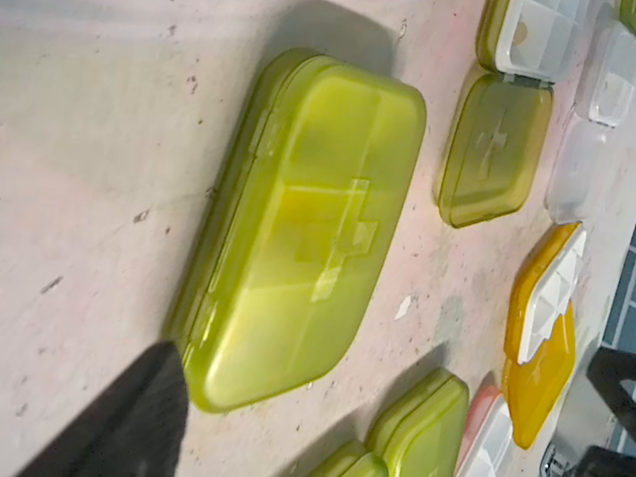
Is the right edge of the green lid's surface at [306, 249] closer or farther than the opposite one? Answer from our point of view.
farther

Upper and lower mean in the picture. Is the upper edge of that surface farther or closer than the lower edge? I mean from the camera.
closer

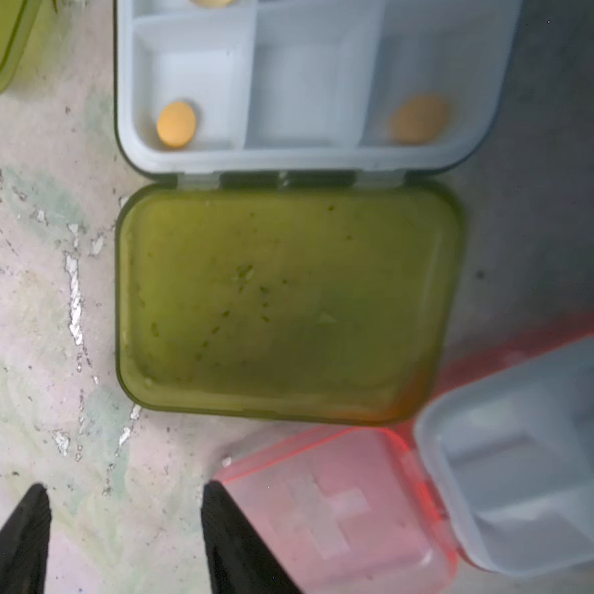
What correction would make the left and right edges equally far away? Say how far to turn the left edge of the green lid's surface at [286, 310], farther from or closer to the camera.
turn it farther from the camera by 18 deg

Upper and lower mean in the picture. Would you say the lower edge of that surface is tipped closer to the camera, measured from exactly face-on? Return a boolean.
false

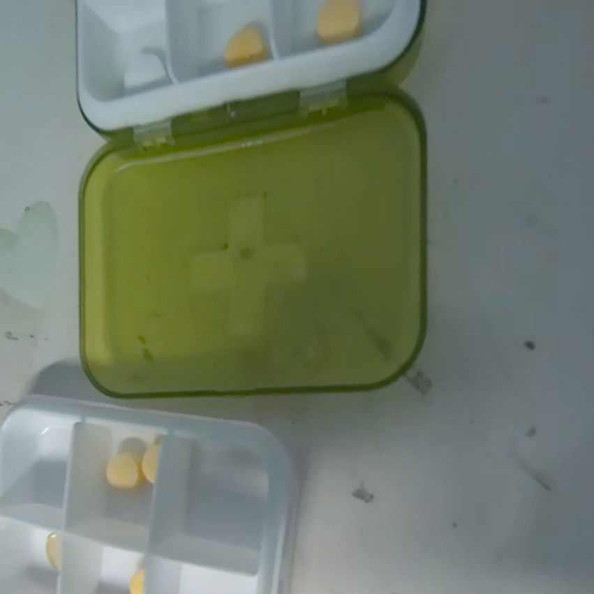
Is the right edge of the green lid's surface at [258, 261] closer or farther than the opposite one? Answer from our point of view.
closer

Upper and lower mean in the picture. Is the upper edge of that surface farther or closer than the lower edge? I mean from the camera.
farther

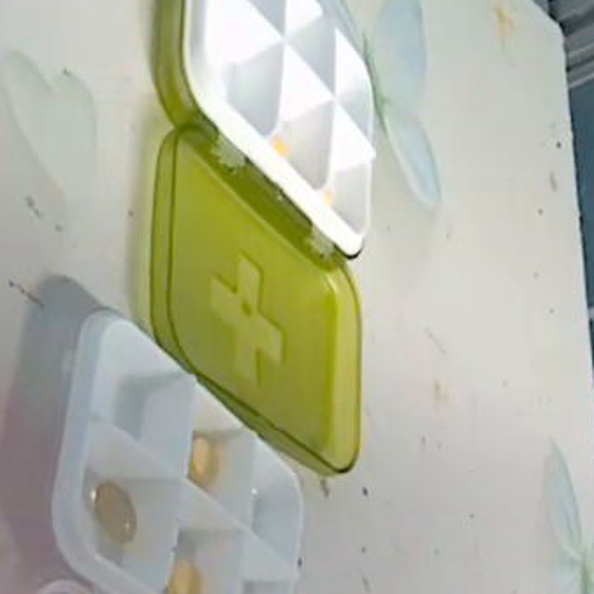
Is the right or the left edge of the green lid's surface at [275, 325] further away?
the right edge

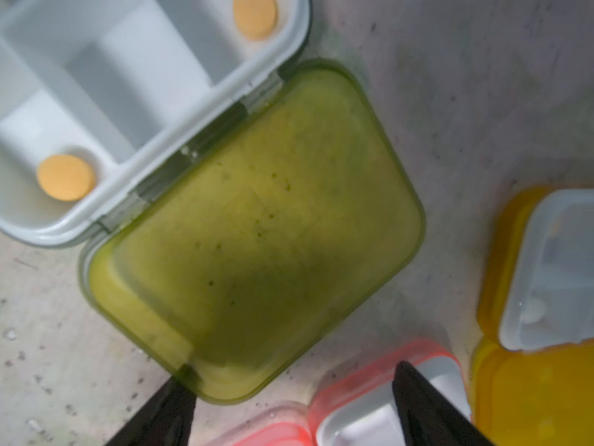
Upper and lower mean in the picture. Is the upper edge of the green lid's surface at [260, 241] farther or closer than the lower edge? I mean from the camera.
closer

